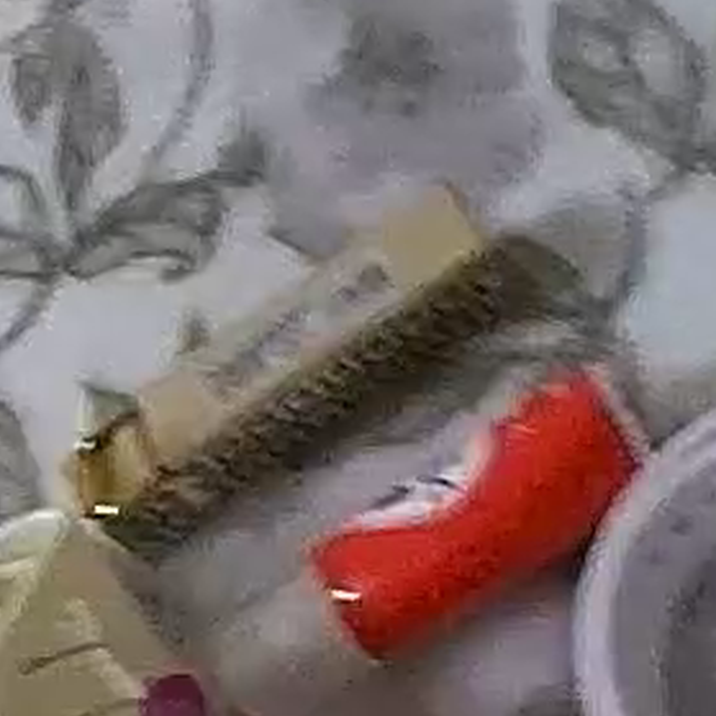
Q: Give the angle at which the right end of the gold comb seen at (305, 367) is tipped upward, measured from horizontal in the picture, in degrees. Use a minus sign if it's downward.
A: 34
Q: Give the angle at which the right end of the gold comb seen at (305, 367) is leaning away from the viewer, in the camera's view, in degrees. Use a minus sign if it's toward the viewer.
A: -7
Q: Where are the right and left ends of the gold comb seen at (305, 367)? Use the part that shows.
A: (546, 214) and (73, 528)
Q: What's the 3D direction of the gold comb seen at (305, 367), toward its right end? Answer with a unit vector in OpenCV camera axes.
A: x=0.85, y=-0.52, z=-0.09
